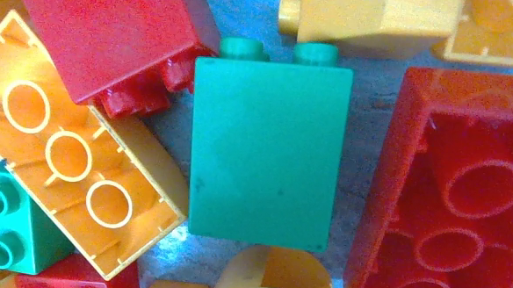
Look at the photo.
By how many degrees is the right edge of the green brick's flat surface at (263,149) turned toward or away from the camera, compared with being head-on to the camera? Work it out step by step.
Normal (right, down, forward): [-0.13, 0.09, -0.99]
Result: Toward by 6 degrees
